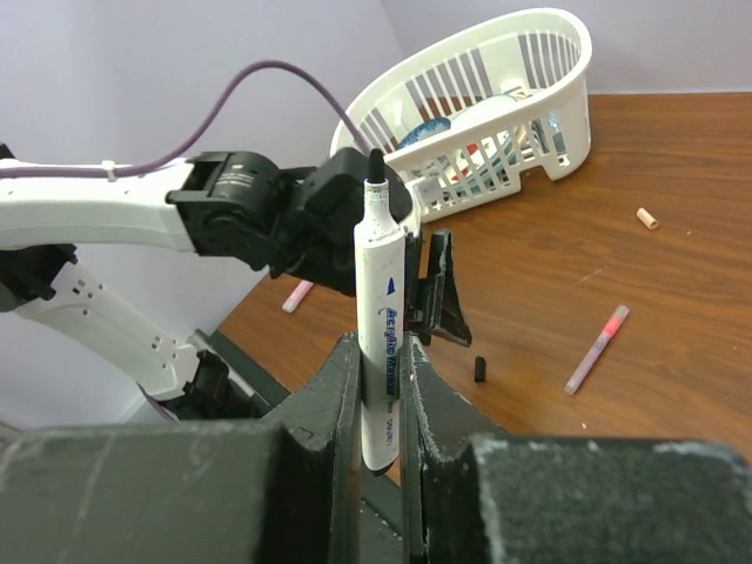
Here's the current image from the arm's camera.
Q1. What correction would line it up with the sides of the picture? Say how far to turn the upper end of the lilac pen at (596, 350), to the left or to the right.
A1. turn it 34 degrees to the left

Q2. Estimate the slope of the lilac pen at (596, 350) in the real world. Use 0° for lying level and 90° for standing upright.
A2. 1 degree

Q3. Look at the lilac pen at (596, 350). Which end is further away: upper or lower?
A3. the upper end

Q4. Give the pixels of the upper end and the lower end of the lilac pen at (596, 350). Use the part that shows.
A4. (626, 306) and (567, 393)

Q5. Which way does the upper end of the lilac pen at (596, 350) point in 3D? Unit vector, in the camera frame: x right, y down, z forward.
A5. x=0.64, y=-0.73, z=0.25

